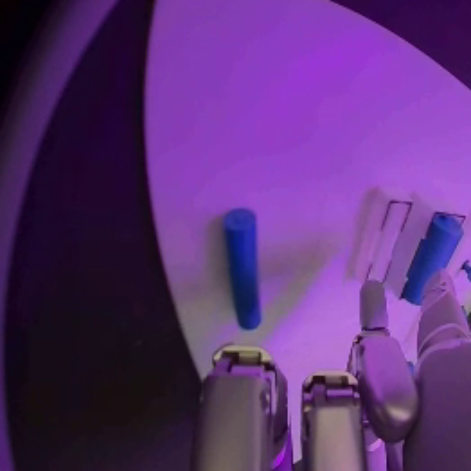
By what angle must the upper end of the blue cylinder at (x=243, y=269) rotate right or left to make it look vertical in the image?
turn it right by 6°

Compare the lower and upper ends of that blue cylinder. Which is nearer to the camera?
upper

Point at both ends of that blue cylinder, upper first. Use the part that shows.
(x=239, y=208) and (x=251, y=329)

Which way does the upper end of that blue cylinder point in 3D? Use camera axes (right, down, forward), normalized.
[-0.10, -0.85, -0.51]

